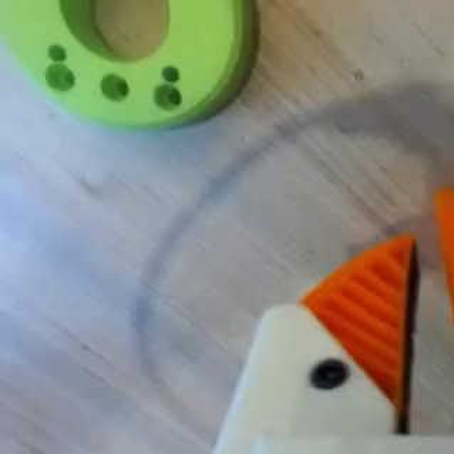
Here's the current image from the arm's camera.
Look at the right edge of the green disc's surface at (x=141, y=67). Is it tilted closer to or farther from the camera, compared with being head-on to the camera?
Closer

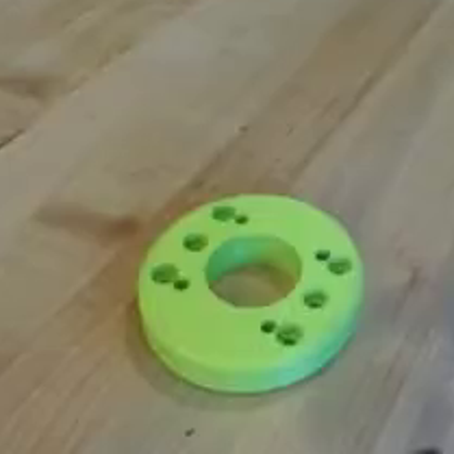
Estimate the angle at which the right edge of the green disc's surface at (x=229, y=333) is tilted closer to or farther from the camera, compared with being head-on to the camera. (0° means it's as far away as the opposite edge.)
Closer by 4 degrees

